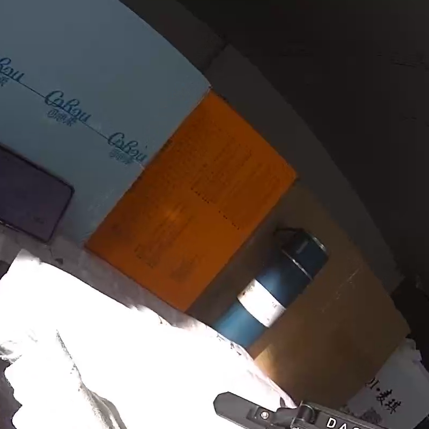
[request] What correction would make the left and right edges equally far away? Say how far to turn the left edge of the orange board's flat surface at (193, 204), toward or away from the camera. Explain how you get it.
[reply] Normal (right, down, forward): (0.31, 0.19, -0.93)
Result: Turn it 16° away from the camera.
